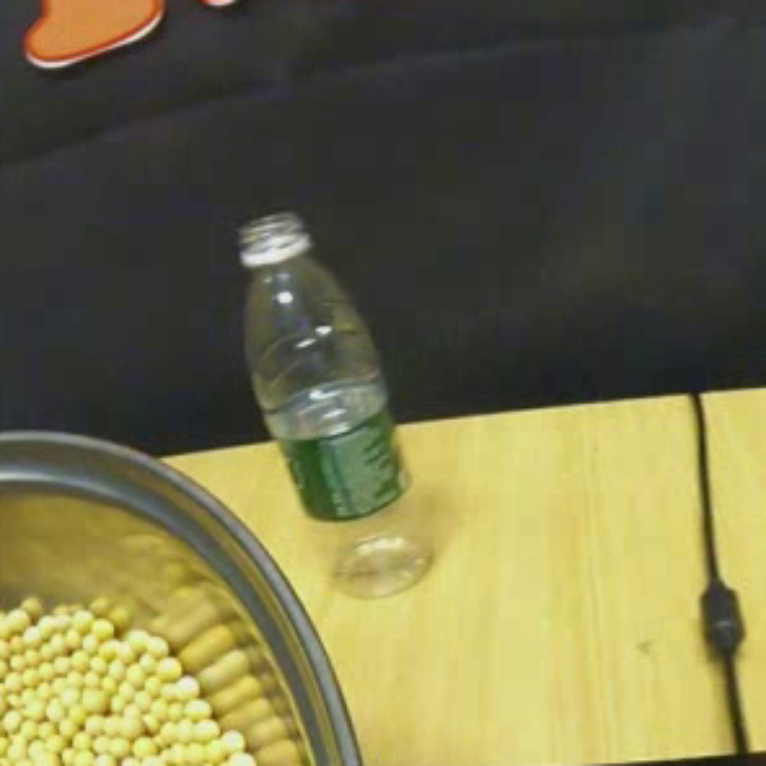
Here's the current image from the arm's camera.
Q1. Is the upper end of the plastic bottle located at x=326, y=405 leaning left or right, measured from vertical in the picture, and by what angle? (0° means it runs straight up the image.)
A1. left by 19 deg

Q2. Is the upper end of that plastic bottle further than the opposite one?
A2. nope

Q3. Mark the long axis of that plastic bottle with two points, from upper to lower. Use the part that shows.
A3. x=262, y=217 and x=394, y=592

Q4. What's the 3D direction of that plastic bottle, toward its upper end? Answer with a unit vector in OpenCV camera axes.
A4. x=-0.26, y=-0.92, z=-0.30

